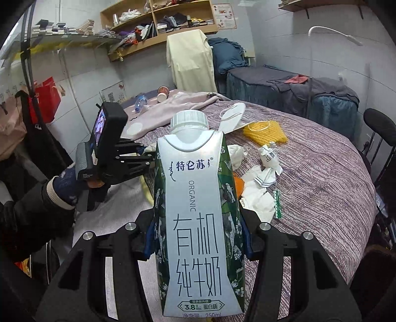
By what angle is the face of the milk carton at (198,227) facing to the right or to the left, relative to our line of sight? 2° left.
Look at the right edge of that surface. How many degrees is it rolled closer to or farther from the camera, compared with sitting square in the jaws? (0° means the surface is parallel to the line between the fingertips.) 2° closer.
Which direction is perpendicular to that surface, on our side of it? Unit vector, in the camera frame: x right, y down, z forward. x=-0.04, y=-0.46, z=-0.89
